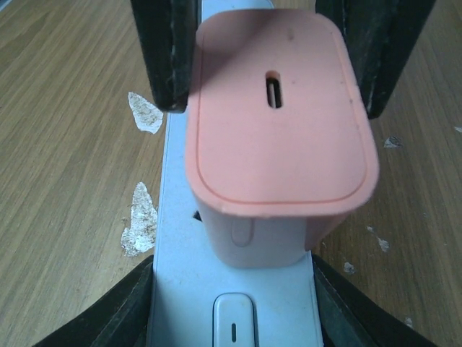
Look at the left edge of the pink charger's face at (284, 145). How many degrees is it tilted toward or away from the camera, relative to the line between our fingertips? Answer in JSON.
{"direction": "none", "degrees": 0}
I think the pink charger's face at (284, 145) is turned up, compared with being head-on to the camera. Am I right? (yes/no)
Yes.
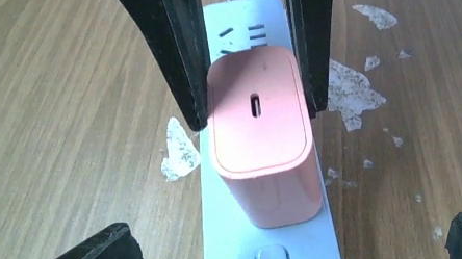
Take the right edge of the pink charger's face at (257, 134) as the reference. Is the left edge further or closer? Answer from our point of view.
Further.
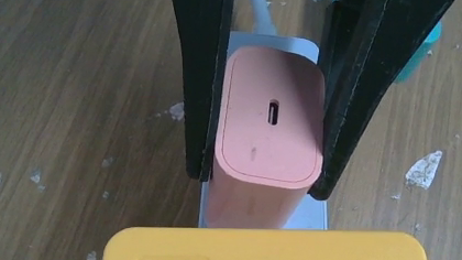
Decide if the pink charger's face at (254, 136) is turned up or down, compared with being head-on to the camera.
Up.
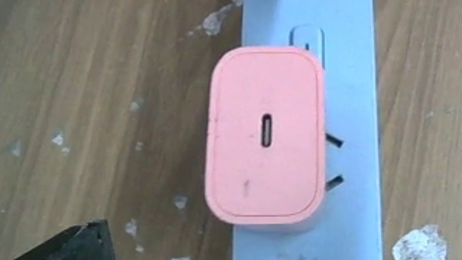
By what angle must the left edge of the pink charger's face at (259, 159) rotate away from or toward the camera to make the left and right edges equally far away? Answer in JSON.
{"turn": "toward", "degrees": 7}
